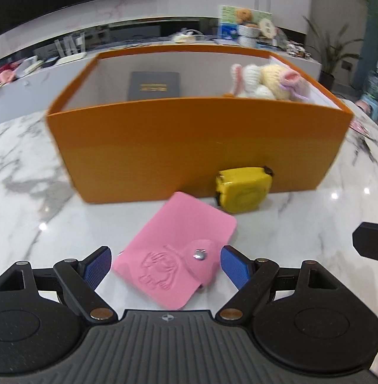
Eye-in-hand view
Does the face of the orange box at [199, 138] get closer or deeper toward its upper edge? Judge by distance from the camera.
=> closer
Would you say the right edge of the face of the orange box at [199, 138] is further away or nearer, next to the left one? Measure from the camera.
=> further away
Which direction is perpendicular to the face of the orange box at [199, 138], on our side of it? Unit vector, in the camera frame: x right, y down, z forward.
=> [0.11, 0.75, -0.65]
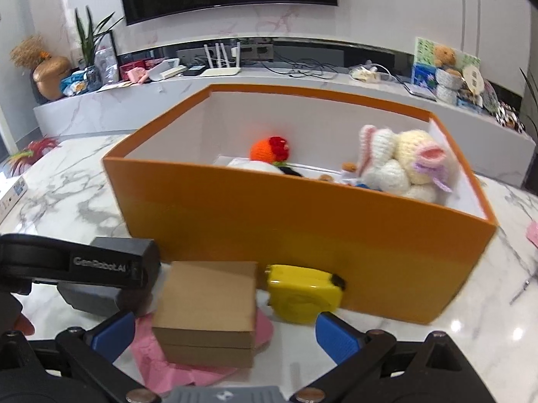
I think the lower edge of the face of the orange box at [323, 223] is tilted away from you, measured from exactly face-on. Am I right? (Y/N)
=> Y
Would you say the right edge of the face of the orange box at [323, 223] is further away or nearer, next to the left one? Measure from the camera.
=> nearer
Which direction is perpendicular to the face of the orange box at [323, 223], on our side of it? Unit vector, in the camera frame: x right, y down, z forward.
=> [-0.27, 0.57, -0.78]
